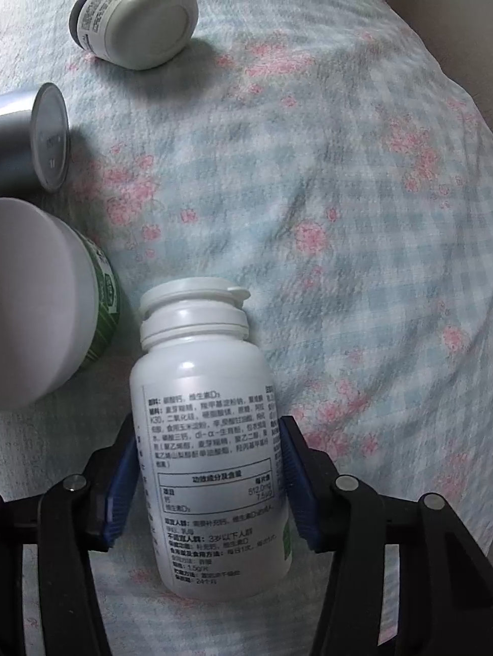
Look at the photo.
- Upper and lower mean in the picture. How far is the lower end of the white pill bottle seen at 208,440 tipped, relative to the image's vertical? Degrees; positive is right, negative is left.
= 6
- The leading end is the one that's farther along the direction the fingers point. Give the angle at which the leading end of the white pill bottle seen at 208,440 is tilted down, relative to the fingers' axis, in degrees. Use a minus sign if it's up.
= -63
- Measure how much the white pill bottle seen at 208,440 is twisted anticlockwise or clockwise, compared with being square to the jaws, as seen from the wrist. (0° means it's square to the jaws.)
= 7 deg anticlockwise
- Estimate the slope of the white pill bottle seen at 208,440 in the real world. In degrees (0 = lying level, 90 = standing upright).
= 18 deg
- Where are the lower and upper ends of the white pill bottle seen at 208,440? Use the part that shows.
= 226,599 and 191,277
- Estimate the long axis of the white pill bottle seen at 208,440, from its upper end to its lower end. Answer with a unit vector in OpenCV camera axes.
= (0.13, 0.96, -0.25)
